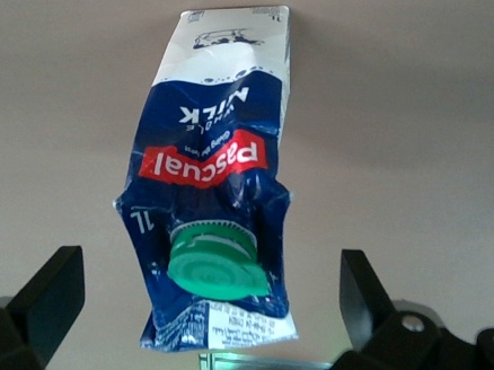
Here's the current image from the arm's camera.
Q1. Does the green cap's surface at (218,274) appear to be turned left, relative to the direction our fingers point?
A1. Yes.

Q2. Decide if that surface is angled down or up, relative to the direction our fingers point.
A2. Down.

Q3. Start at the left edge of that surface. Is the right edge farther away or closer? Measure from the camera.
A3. Closer.

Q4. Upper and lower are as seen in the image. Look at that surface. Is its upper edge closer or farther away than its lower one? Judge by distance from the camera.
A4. Closer.

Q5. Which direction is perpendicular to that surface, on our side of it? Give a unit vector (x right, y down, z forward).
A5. x=-0.15, y=0.73, z=-0.67

